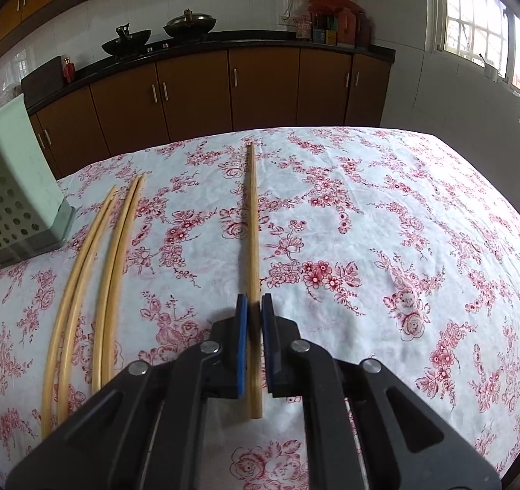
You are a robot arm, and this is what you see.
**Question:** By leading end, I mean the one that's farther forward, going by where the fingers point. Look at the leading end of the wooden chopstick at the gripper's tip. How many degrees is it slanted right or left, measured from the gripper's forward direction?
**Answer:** left by 1 degree

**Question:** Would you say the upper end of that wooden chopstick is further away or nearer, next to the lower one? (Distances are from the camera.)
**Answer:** further away

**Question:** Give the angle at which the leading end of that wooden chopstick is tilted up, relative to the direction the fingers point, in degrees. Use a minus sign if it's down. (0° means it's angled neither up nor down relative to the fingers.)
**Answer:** 35

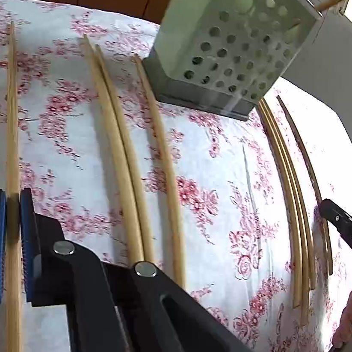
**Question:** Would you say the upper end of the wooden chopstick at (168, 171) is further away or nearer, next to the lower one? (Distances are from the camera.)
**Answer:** further away

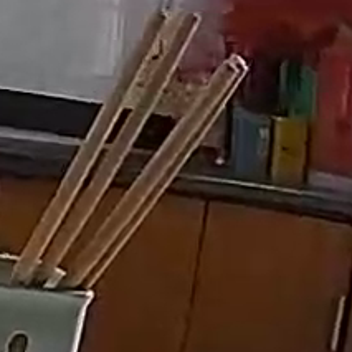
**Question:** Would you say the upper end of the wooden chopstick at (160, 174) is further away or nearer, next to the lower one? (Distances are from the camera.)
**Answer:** nearer

